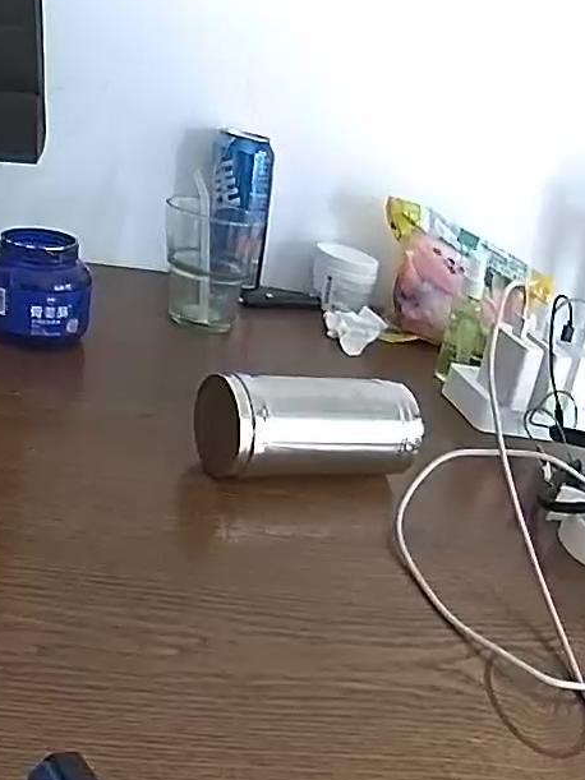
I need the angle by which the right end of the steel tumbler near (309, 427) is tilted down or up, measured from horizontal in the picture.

0 degrees

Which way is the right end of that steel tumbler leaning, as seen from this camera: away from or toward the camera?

away

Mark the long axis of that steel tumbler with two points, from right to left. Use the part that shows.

(424, 427) and (193, 429)

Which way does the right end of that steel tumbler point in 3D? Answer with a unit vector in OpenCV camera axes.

[0.85, -0.01, 0.53]

